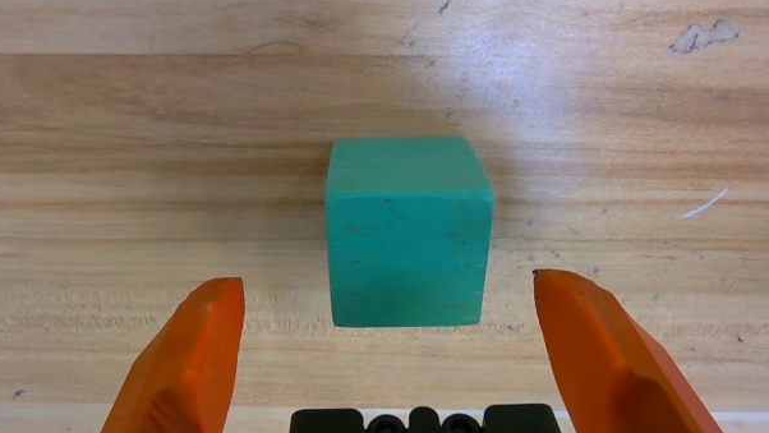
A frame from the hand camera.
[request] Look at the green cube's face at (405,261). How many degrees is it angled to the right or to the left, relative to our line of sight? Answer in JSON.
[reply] {"direction": "right", "degrees": 4}
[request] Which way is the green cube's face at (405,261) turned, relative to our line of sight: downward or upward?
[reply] down
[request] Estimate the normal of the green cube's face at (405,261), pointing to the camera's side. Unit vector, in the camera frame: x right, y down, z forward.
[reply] x=0.03, y=0.43, z=-0.90
